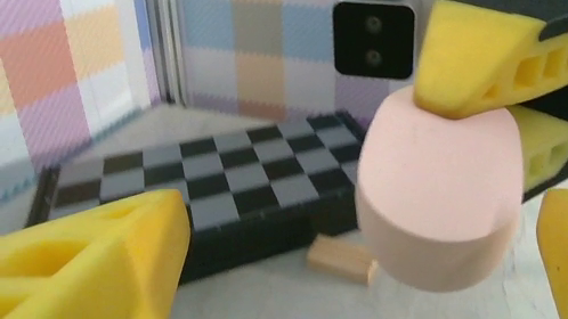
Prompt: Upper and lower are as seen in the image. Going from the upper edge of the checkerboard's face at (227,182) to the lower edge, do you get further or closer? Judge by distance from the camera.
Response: closer

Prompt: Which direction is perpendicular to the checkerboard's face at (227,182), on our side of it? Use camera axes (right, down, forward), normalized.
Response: [-0.05, -0.84, -0.55]

